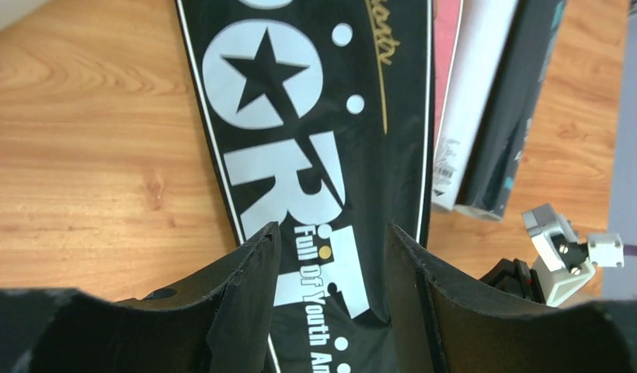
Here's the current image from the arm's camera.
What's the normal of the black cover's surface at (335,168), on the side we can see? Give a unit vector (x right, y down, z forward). x=0.05, y=0.14, z=-0.99
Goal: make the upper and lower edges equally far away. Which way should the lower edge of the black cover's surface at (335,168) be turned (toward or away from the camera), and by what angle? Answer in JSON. {"turn": "toward", "degrees": 5}
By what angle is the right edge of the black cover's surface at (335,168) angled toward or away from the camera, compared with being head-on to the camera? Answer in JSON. {"direction": "away", "degrees": 6}
